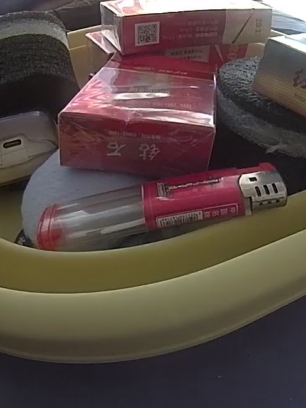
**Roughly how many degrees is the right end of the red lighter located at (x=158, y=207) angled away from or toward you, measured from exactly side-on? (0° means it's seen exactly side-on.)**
4° toward

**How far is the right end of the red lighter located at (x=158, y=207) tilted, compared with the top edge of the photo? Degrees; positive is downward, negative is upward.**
-12

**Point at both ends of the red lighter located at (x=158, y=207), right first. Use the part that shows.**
(x=285, y=183) and (x=32, y=239)

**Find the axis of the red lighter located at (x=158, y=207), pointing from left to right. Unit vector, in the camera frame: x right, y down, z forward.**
(0.97, -0.21, -0.08)

